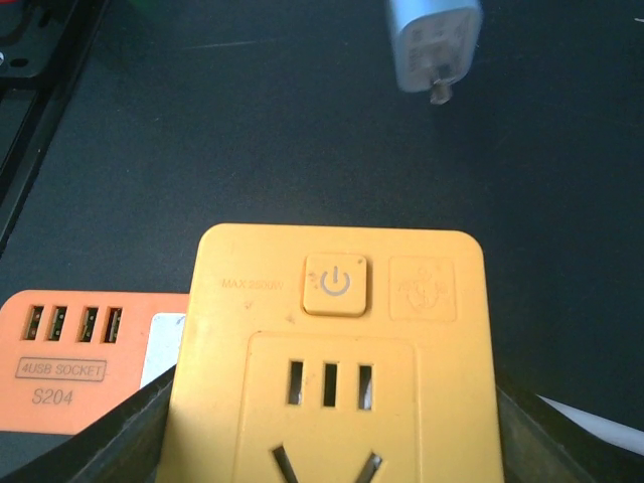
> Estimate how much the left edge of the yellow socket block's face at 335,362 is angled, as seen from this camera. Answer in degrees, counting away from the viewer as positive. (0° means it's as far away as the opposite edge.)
1
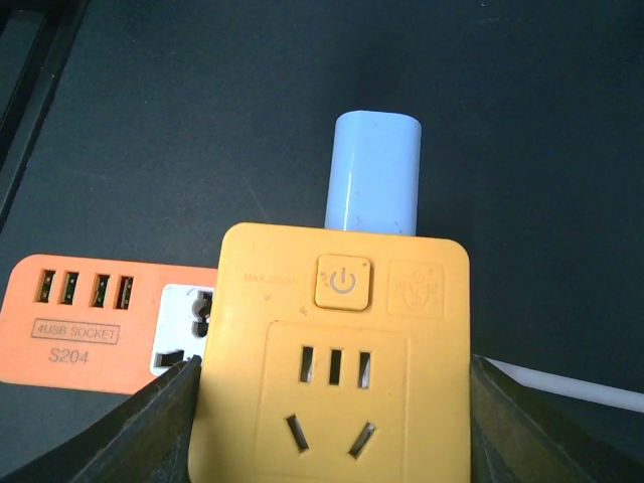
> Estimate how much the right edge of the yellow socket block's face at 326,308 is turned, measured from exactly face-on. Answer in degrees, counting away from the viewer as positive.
1
